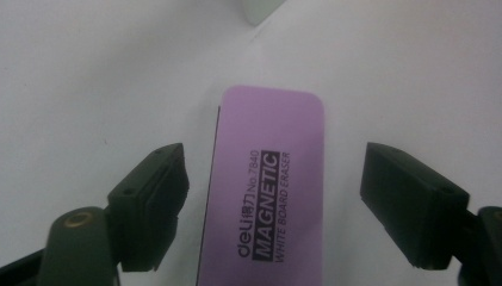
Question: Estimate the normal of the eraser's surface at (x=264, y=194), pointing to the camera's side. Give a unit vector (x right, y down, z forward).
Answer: [0.06, -0.28, -0.96]

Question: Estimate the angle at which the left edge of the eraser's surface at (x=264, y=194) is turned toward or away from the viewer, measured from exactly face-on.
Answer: Toward the viewer by 7°.

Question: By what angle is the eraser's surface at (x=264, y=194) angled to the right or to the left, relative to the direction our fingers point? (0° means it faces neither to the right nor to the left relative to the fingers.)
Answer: To the right by 4°.

